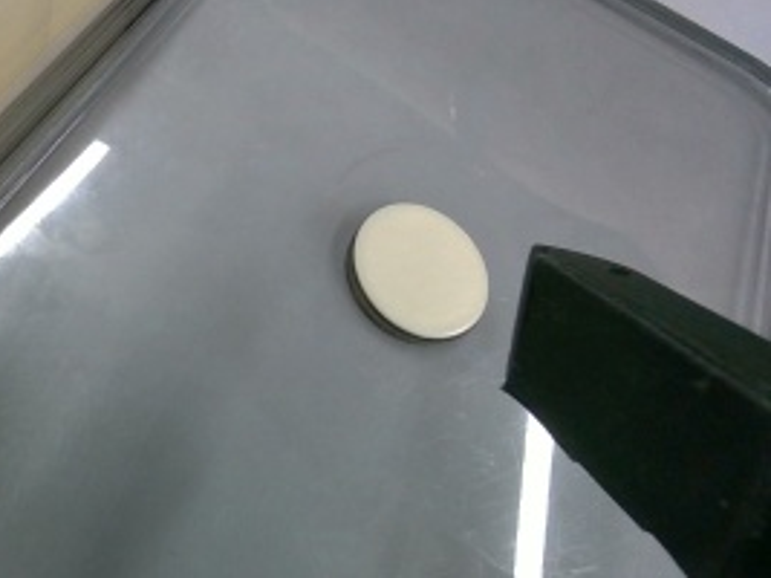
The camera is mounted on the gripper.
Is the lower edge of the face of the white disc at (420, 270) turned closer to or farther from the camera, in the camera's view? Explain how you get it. Normal (right, down, forward): [0.48, -0.35, -0.81]
Result: Closer
